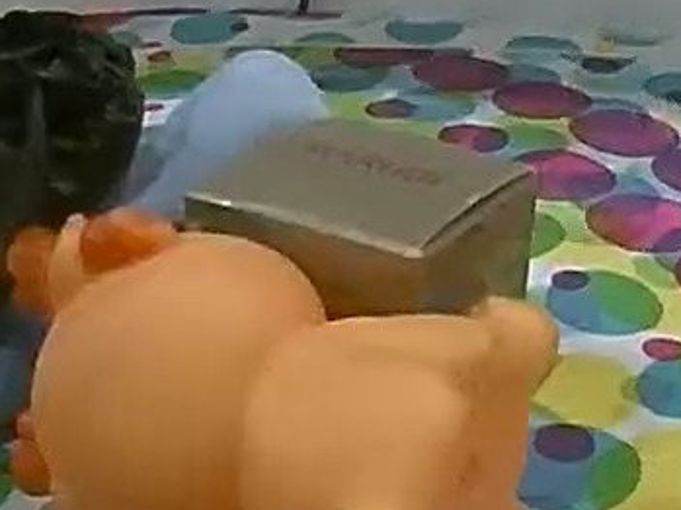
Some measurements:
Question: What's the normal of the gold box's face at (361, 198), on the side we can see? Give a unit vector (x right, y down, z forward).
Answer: x=0.02, y=-0.88, z=-0.48

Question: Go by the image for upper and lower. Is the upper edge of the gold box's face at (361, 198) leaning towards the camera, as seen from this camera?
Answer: nope

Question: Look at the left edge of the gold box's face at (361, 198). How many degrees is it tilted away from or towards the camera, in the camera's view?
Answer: 3° towards the camera

